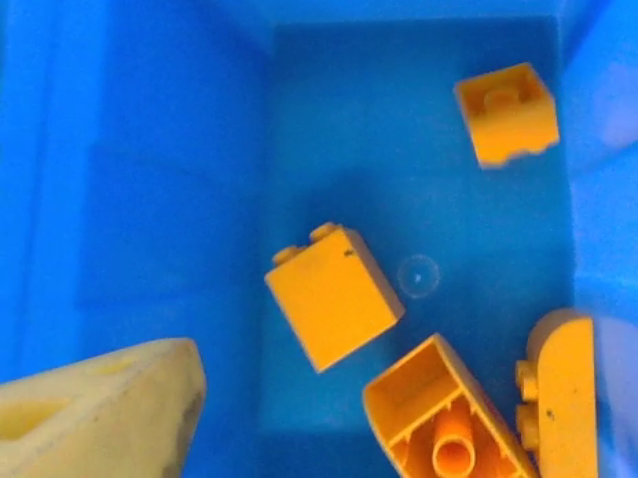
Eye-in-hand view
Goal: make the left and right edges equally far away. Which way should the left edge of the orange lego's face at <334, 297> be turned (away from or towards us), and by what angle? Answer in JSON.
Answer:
{"turn": "towards", "degrees": 12}
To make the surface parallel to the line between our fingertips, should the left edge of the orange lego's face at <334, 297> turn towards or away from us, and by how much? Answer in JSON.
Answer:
{"turn": "none", "degrees": 0}
